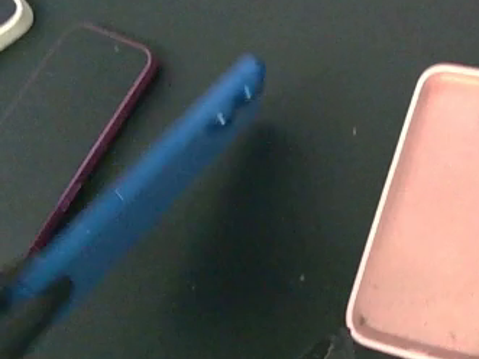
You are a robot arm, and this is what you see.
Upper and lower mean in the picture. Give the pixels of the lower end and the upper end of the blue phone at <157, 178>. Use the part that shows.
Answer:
<28, 312> and <265, 65>
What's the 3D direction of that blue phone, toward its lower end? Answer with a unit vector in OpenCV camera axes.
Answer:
(-0.59, 0.74, -0.33)
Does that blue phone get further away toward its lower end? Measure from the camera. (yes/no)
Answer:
no
